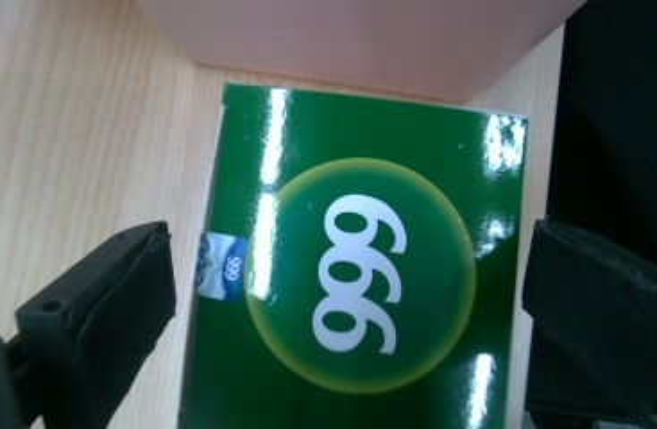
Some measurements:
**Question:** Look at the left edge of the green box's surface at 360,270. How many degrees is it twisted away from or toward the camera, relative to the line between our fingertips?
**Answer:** 1° away

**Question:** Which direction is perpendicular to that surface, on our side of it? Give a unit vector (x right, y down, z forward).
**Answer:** x=0.04, y=-0.09, z=-0.99

